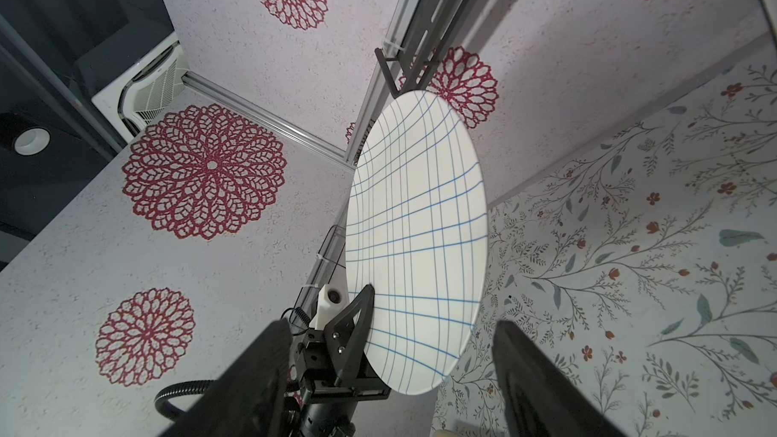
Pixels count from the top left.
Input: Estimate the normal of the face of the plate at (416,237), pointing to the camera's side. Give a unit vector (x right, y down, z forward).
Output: [-0.89, -0.05, -0.45]
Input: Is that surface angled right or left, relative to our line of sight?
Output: Left.
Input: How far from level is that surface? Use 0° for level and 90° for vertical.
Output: 27°.
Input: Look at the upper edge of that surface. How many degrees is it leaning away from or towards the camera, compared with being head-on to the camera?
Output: Away by 2°.
